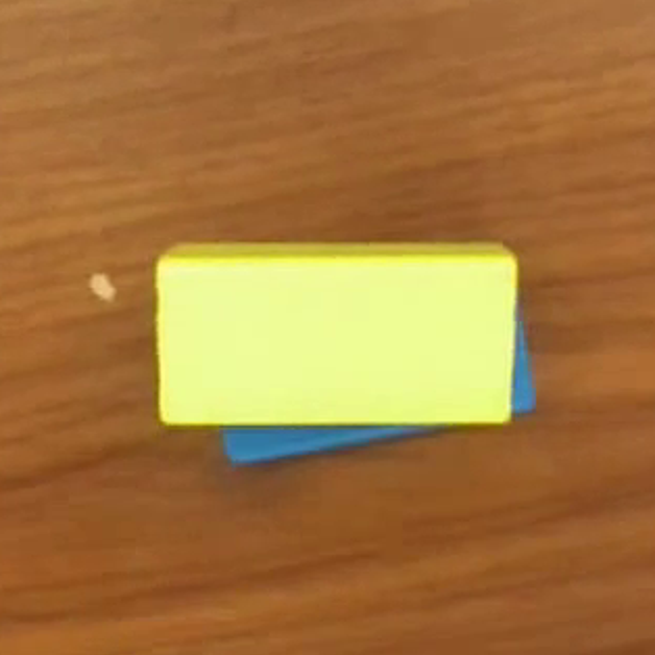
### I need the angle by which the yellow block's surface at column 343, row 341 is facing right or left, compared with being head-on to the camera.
left by 1 deg

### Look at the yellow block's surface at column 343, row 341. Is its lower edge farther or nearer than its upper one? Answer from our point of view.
farther

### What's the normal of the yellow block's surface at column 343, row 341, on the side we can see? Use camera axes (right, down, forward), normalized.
[-0.02, 0.16, -0.99]

